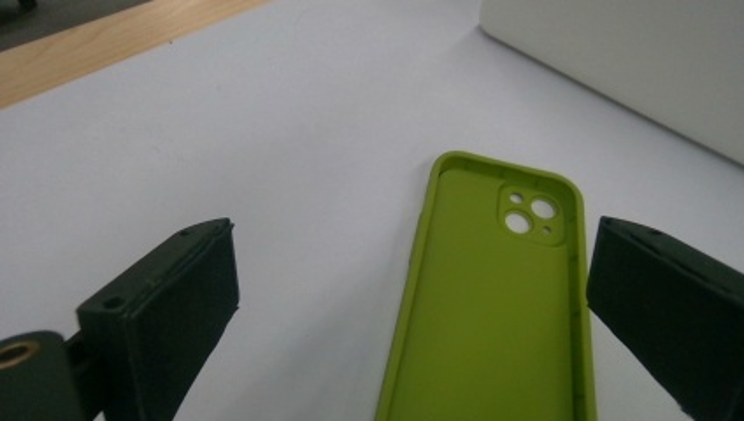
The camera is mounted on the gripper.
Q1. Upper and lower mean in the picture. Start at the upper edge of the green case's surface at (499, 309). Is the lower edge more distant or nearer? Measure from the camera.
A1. Nearer.

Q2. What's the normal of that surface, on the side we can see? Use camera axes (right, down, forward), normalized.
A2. [0.06, -0.56, -0.83]

